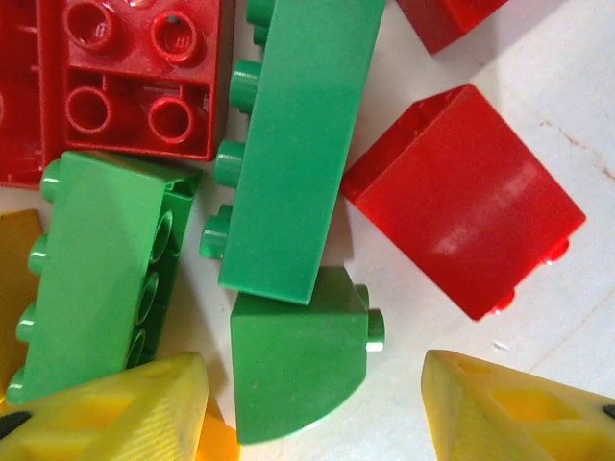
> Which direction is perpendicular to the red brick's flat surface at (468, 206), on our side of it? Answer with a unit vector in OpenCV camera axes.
[0.03, 0.22, -0.97]
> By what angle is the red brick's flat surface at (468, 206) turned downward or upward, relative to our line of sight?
down by 10°
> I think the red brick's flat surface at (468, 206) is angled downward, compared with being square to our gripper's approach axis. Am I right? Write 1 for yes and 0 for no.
0
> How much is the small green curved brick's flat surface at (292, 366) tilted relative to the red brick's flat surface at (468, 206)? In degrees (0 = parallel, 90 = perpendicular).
2°
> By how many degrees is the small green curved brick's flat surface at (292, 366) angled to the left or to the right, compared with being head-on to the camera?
right by 2°
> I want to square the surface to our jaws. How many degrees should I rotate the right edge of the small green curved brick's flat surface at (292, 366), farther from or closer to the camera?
turn it closer to the camera by 5°
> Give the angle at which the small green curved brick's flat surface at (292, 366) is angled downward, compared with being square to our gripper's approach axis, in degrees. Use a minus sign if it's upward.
-13
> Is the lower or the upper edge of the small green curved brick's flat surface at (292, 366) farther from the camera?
lower
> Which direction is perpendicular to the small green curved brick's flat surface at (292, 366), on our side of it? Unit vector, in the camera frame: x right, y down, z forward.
[0.07, 0.22, -0.97]
